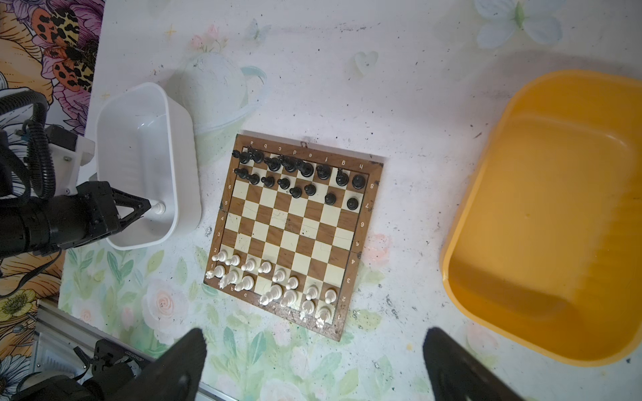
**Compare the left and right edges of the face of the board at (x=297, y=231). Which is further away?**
left

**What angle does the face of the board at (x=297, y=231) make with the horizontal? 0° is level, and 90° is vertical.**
0 deg

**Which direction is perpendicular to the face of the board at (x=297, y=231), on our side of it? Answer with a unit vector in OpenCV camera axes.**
(-0.25, -0.08, -0.97)

